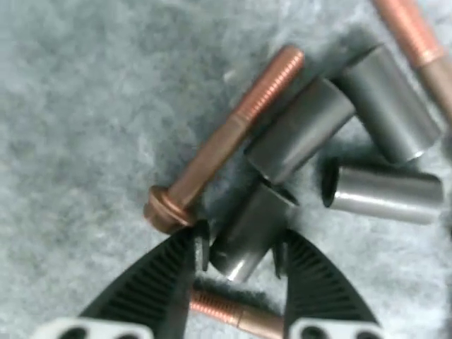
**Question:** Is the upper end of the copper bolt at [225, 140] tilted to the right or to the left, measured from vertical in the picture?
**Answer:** to the right

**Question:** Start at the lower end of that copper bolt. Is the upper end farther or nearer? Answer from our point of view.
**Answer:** nearer

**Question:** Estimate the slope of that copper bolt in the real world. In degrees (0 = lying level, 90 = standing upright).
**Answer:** 0 degrees

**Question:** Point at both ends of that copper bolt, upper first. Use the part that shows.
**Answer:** [299, 49] and [155, 227]

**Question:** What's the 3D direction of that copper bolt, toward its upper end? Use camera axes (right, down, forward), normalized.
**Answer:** x=0.62, y=-0.75, z=-0.24

